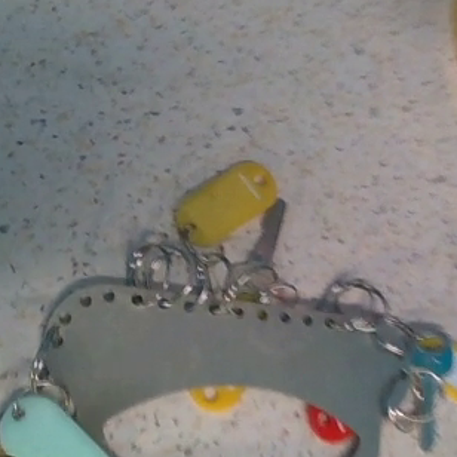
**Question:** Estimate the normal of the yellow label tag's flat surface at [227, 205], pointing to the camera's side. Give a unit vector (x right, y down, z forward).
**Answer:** [0.36, -0.31, -0.88]

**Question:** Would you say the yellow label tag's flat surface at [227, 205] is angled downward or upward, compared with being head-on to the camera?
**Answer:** Up.

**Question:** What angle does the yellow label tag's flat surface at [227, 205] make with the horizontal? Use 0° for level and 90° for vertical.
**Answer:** 3°.

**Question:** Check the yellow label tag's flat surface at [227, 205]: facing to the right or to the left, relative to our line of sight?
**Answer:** Right.

